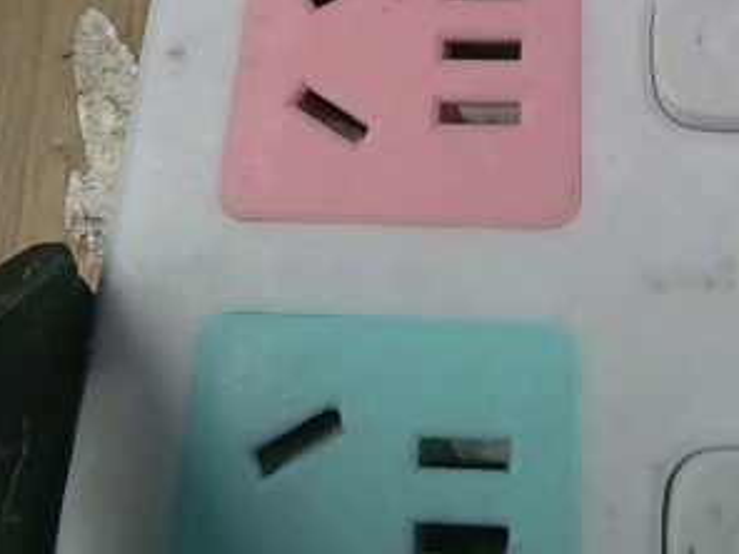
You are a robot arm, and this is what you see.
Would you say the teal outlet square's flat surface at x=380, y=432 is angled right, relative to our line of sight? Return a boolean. false
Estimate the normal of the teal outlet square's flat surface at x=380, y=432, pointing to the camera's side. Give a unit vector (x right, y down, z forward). (-0.22, -0.11, -0.97)
